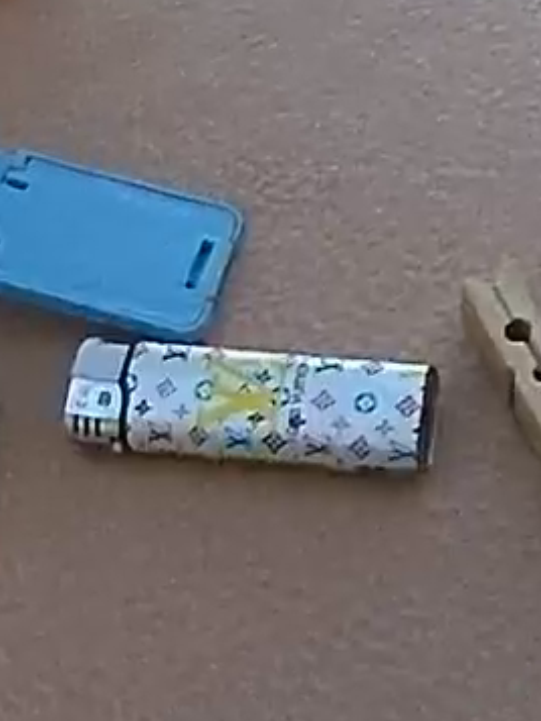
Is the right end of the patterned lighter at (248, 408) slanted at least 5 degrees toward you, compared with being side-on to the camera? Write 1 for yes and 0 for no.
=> 1
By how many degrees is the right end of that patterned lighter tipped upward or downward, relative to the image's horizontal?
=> 5 degrees downward
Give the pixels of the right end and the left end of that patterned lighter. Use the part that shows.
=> (433, 422) and (66, 389)
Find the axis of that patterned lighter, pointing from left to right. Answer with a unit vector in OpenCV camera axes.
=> [0.94, 0.06, -0.35]
